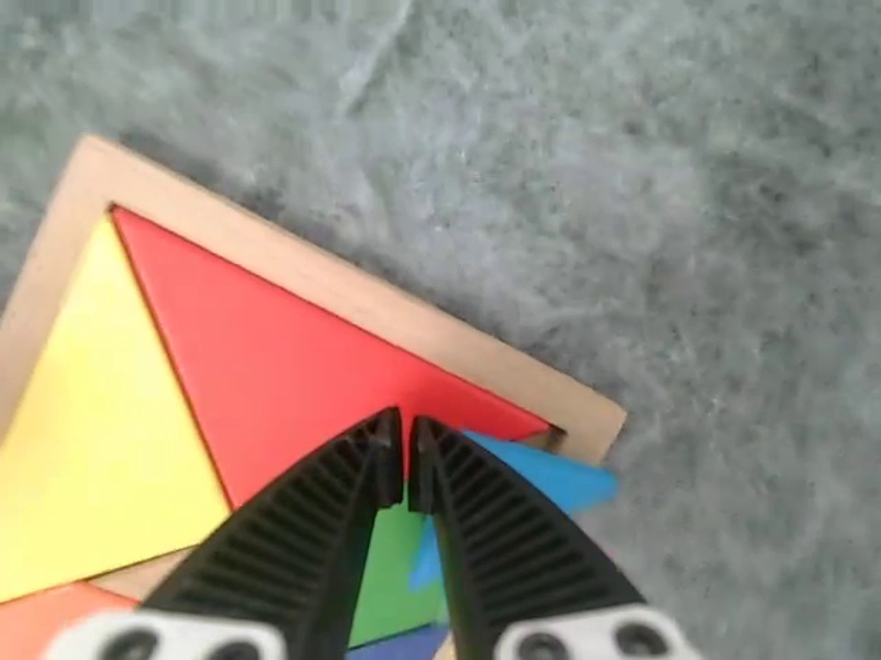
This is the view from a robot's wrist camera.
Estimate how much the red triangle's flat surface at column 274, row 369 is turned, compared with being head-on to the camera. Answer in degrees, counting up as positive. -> -15
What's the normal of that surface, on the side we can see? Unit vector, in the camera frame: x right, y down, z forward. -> x=0.06, y=0.19, z=-0.98
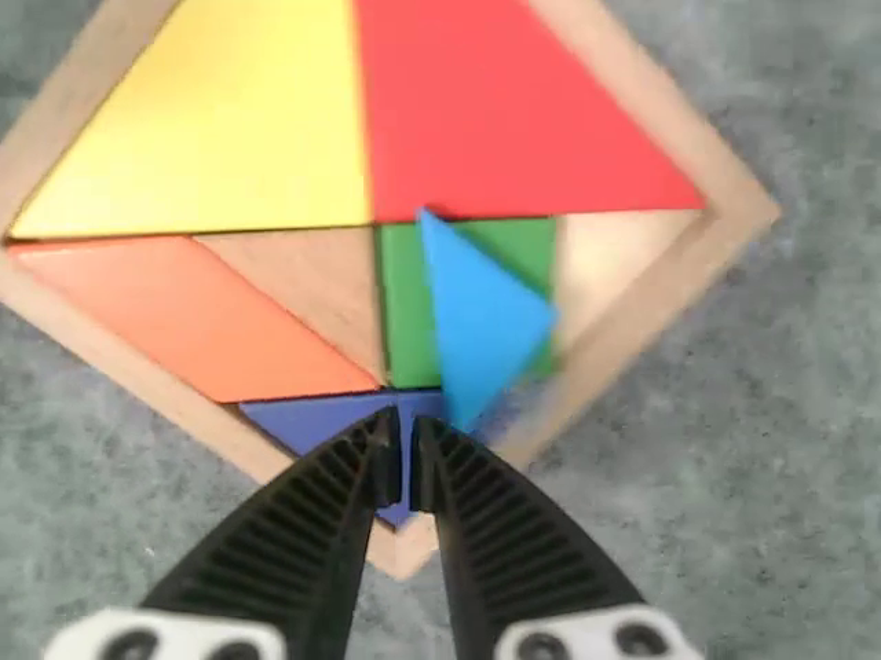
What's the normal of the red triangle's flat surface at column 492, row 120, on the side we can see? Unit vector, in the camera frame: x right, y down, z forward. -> x=0.09, y=0.30, z=-0.95
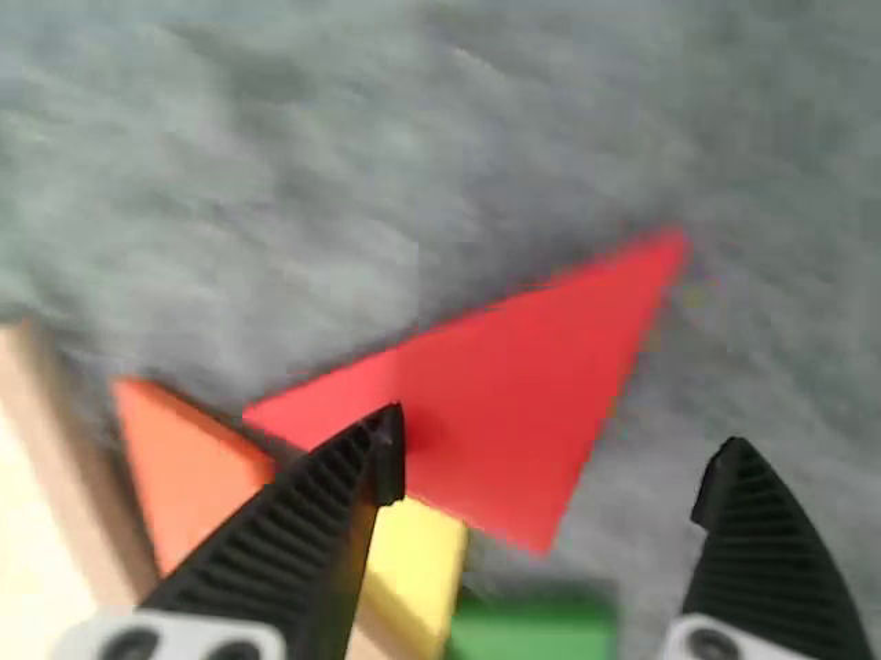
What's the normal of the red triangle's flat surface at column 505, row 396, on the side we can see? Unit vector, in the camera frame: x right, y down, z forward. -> x=-0.17, y=0.25, z=-0.95
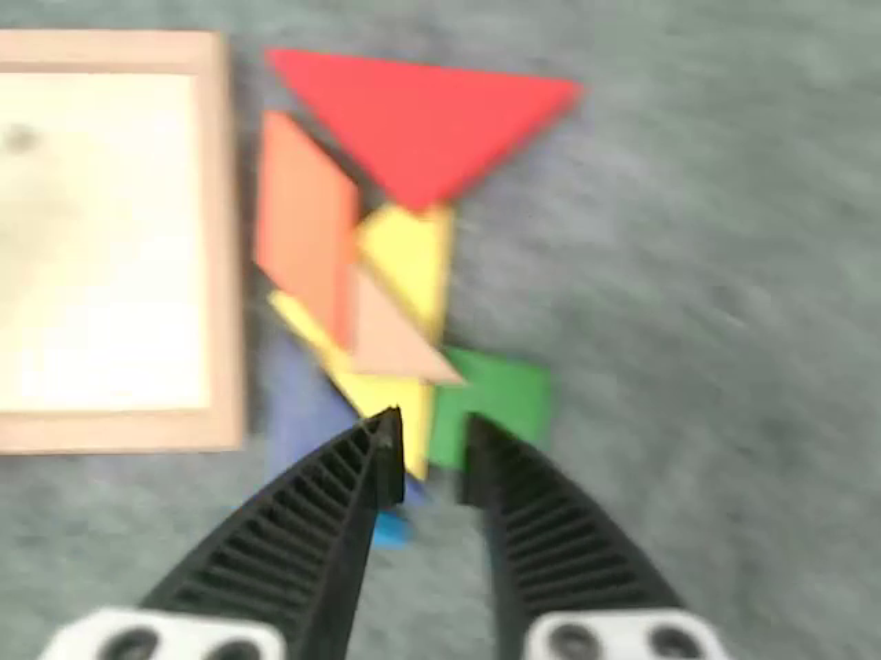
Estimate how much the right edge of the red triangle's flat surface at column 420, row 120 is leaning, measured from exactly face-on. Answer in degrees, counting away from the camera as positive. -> -2
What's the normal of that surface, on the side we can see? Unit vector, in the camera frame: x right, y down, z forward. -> x=0.01, y=-0.04, z=-1.00
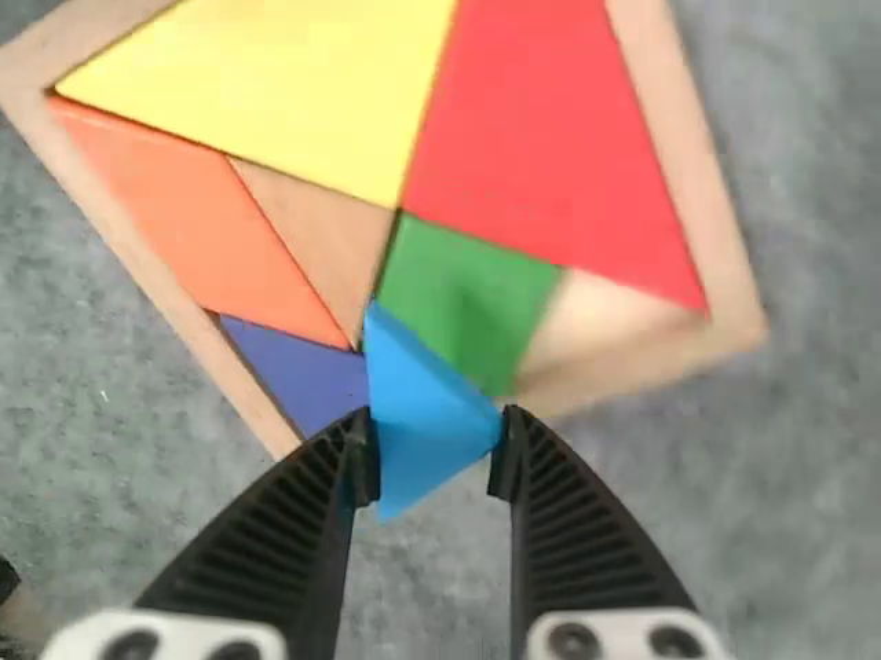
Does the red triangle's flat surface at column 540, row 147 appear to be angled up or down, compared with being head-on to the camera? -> Down.
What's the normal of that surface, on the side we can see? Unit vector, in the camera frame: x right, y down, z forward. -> x=-0.04, y=0.48, z=-0.88
